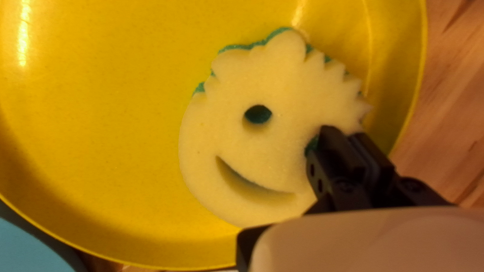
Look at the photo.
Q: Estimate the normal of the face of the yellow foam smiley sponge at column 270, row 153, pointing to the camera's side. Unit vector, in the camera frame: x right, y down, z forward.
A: (0.00, 0.28, -0.96)
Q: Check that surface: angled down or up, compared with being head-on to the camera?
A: down
